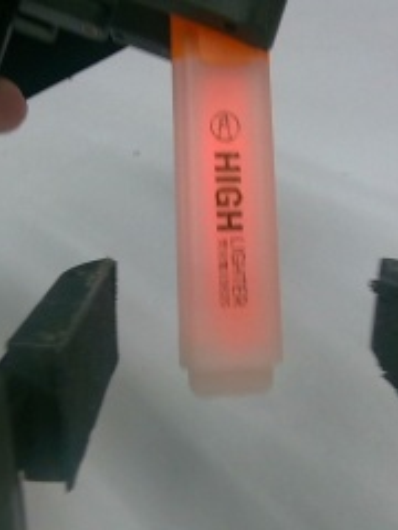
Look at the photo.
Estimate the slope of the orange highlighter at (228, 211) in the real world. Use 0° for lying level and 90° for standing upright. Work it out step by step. Ends: lower (239, 392); upper (216, 14)
Axis, upper to lower (right, down, forward): x=0.06, y=1.00, z=-0.04
Up: x=-0.17, y=-0.68, z=-0.72
Result: 41 degrees.
